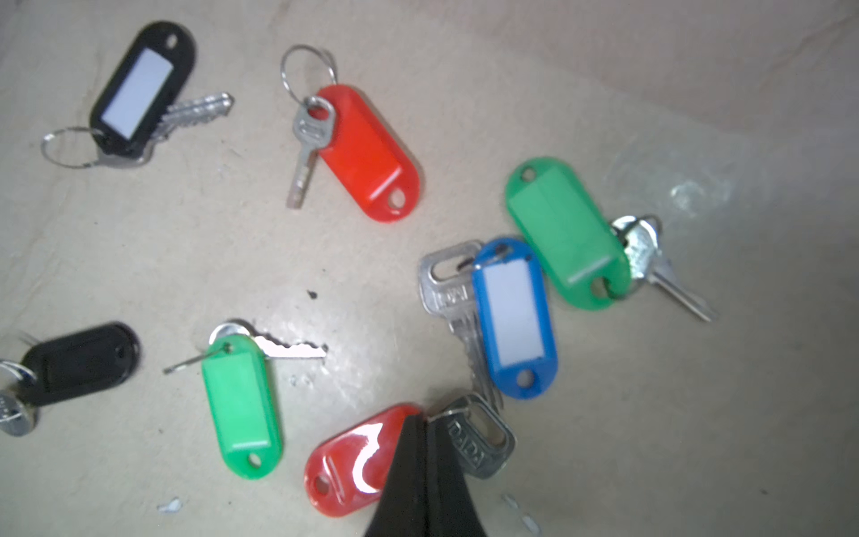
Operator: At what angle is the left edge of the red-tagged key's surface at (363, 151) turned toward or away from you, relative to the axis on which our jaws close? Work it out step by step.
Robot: Normal (right, down, forward): x=-0.12, y=0.04, z=-0.99
Line between the fingertips: x=1.00, y=0.01, z=0.01
Result: Away from me by 7°.
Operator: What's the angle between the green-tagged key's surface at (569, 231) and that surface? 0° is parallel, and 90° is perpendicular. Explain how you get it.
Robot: Normal (right, down, forward): x=-0.17, y=0.00, z=-0.99
Other normal: x=-0.12, y=0.04, z=-0.99
Result: 4°.
